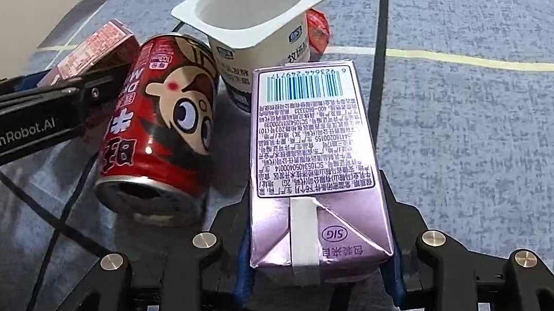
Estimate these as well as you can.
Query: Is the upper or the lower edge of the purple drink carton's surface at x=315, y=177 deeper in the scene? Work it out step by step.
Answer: Normal (right, down, forward): (-0.15, -0.47, -0.87)
Result: upper
